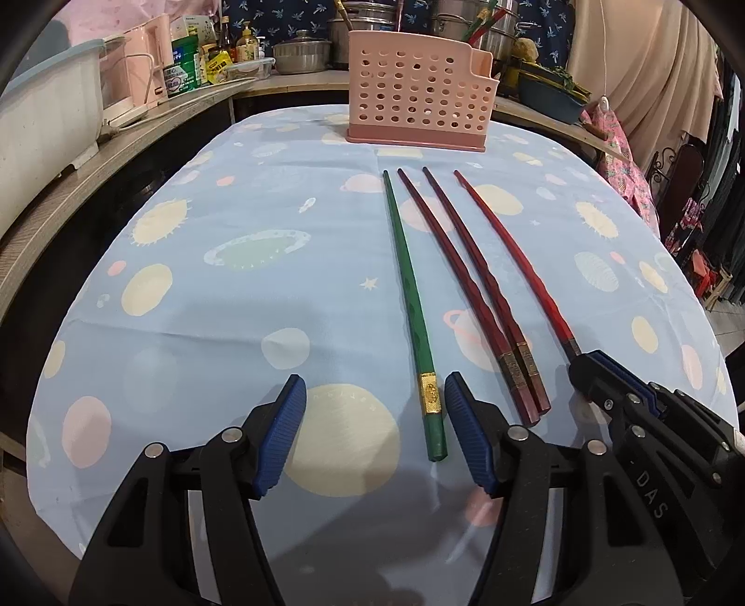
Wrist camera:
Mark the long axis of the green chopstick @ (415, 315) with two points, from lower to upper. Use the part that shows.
(438, 461) and (384, 171)
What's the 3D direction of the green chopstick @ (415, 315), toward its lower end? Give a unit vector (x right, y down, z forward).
[0.06, 0.78, -0.62]
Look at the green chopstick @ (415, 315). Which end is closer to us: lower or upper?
The lower end
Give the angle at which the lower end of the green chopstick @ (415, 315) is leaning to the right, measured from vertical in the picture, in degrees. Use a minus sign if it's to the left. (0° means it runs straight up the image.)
11
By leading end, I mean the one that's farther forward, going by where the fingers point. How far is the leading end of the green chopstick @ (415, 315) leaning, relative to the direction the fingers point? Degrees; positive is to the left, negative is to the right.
4
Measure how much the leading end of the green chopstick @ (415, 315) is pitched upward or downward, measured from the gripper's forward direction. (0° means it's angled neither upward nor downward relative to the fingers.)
Upward by 36 degrees
